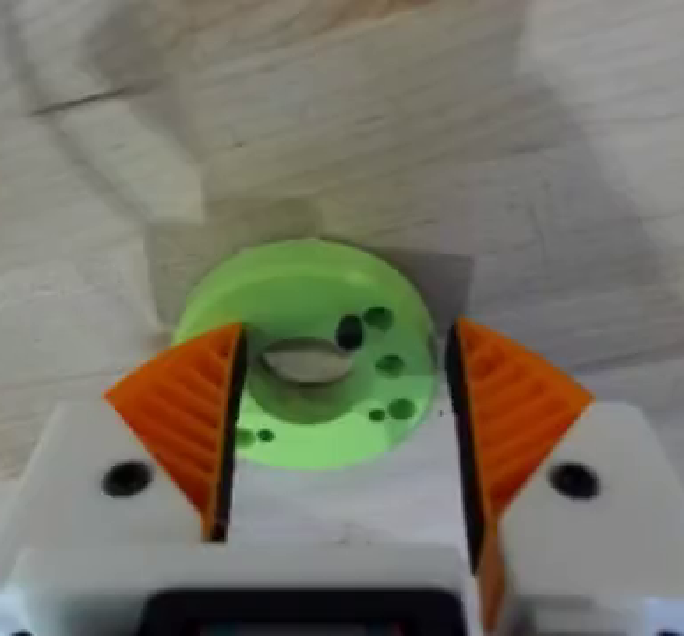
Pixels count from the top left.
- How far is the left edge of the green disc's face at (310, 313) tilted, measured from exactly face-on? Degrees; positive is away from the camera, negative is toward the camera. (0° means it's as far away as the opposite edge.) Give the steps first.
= Normal (right, down, forward): x=0.01, y=0.58, z=-0.82
Result: 2
